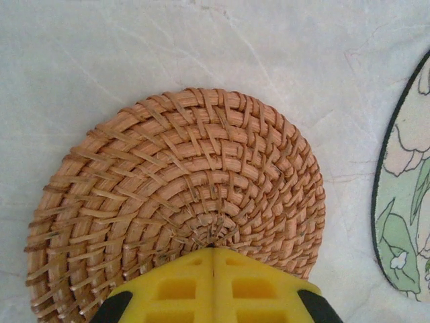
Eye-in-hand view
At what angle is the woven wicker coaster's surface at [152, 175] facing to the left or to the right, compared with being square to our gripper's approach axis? 20° right
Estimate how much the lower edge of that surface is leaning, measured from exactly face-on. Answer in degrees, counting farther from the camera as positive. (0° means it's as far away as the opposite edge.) 15
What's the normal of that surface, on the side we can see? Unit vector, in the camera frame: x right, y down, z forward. (0.35, 0.21, -0.91)
